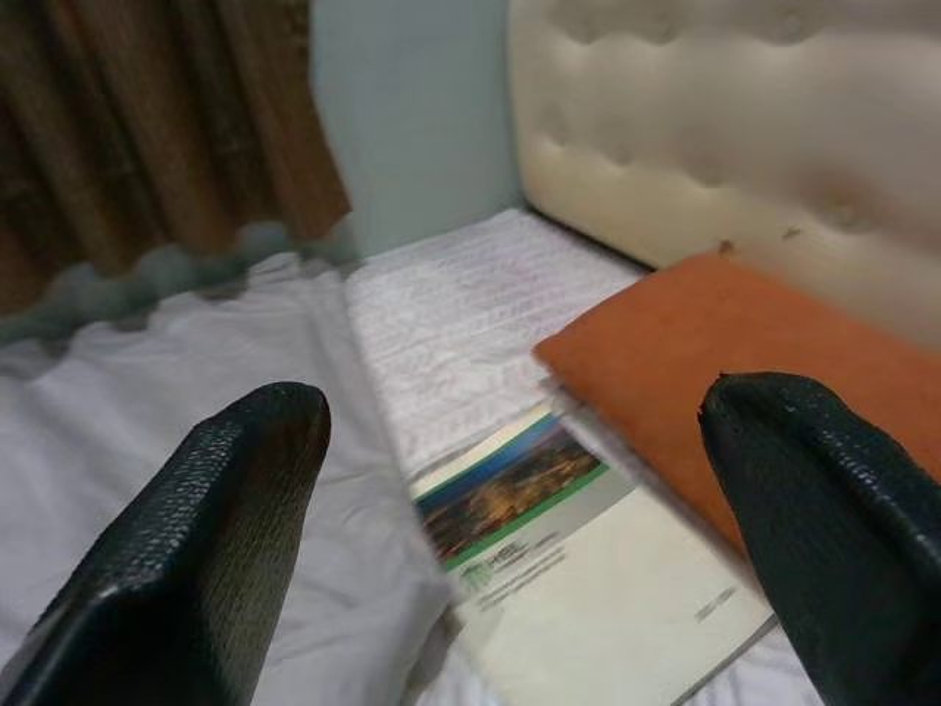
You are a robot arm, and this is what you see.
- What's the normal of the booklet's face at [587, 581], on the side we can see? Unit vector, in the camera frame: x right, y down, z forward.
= x=-0.16, y=-0.81, z=-0.56
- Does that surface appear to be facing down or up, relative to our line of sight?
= Up.
